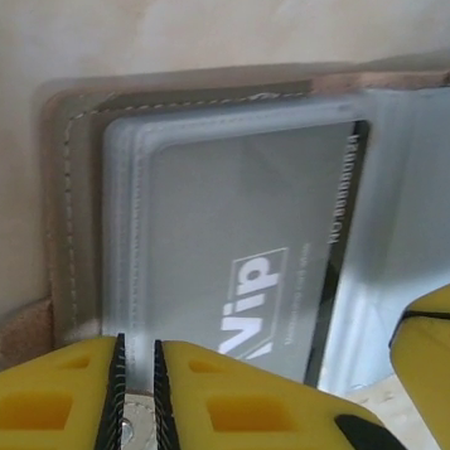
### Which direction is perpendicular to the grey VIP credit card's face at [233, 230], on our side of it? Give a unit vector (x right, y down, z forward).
[0.57, 0.39, -0.72]

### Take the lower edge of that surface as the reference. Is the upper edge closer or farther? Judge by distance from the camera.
closer

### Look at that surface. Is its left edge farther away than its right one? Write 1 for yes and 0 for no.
0

